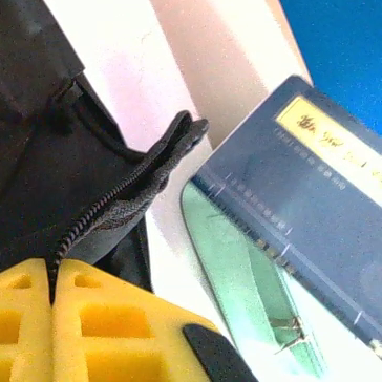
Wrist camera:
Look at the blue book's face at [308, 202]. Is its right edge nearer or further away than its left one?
further away
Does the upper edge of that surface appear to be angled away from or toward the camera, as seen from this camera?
away from the camera
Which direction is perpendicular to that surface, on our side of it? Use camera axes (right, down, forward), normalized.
(0.40, -0.36, -0.85)
